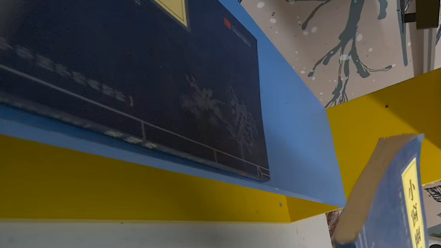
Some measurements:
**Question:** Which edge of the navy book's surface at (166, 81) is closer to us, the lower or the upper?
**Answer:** The lower edge.

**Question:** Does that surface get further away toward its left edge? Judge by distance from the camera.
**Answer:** No.

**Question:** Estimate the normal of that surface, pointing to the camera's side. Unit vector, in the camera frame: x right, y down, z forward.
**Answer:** x=0.77, y=-0.29, z=-0.56

